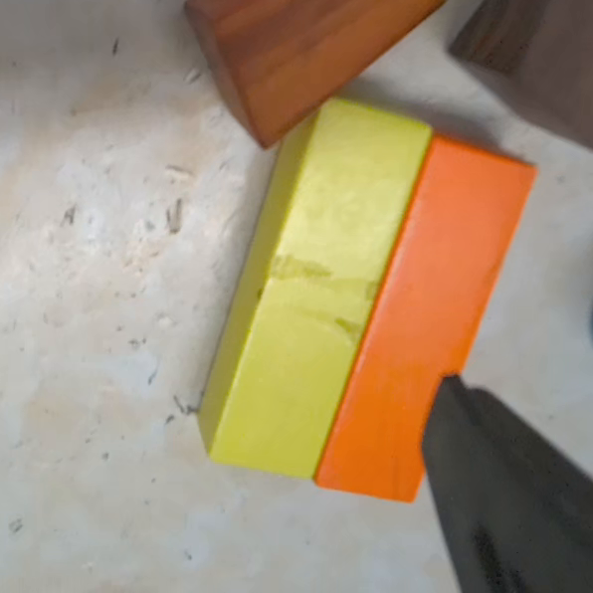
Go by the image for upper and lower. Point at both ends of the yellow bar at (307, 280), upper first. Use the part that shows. (363, 101) and (245, 479)
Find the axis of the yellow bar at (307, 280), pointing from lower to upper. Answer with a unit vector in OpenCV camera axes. [0.33, -0.86, -0.38]
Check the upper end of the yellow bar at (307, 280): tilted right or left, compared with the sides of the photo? Right
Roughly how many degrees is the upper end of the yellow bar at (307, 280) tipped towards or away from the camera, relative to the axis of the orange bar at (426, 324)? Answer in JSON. {"direction": "towards", "degrees": 3}
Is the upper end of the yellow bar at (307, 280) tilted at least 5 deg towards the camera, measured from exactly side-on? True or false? True
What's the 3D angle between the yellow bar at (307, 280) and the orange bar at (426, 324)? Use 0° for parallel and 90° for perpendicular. 4 deg
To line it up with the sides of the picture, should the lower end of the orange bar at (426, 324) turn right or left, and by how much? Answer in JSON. {"turn": "right", "degrees": 22}
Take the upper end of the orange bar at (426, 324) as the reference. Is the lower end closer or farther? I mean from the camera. Farther
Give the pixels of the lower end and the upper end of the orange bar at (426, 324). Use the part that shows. (352, 509) and (495, 151)
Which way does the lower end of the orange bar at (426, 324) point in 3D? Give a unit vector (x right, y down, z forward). [-0.39, 0.86, 0.34]
